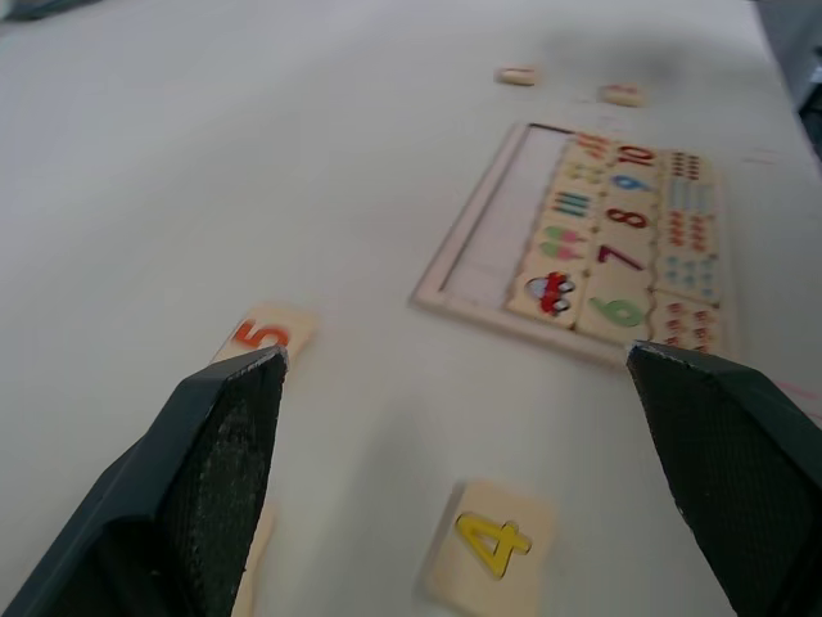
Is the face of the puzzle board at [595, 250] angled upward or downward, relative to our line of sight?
Up
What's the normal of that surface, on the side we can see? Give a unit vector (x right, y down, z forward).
[0.05, -0.71, -0.70]
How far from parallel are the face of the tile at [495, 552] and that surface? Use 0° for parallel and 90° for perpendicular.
2 deg
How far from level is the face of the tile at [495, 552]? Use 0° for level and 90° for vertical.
2 deg
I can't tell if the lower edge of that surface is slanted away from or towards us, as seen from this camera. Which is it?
Towards
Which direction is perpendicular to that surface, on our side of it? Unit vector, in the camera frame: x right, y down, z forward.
[0.04, -0.69, -0.73]
